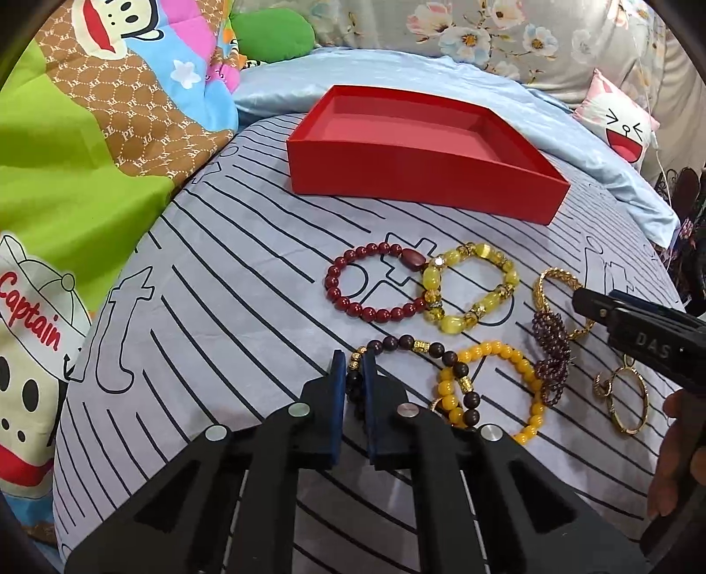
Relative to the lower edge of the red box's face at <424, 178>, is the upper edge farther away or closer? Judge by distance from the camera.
closer
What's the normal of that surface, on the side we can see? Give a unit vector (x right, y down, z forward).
[-0.08, 0.81, -0.58]
